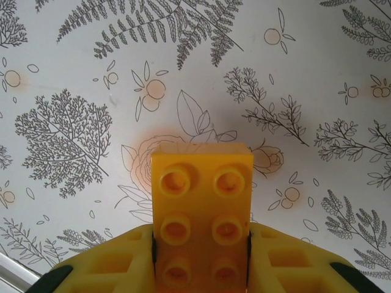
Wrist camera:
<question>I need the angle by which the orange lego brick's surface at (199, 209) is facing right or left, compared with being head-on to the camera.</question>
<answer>Right by 1 degree.</answer>
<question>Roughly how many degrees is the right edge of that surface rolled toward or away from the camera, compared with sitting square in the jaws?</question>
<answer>0 degrees.</answer>
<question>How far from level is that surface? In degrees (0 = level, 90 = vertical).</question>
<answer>3 degrees.</answer>
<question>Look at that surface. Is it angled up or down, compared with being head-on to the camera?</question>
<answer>Down.</answer>
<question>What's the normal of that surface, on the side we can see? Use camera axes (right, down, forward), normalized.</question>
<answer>[0.00, 0.17, -0.99]</answer>
